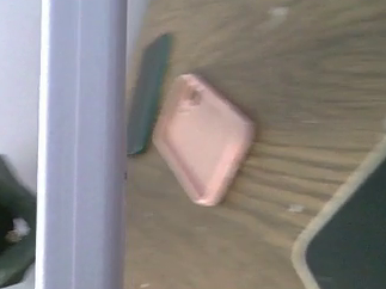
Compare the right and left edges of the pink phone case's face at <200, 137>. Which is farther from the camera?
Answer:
Left
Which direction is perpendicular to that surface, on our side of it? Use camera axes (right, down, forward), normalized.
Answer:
(-0.87, -0.25, -0.43)
